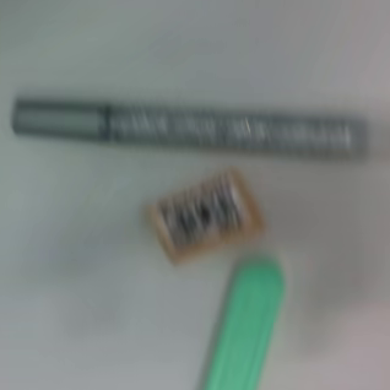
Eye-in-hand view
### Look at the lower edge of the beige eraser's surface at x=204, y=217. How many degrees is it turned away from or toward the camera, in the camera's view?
2° toward.

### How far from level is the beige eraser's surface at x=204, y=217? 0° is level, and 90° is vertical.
0°.

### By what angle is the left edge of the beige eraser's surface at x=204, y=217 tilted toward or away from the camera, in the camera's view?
4° toward.

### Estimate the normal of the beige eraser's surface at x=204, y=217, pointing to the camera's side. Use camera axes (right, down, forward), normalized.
x=0.06, y=-0.06, z=-1.00

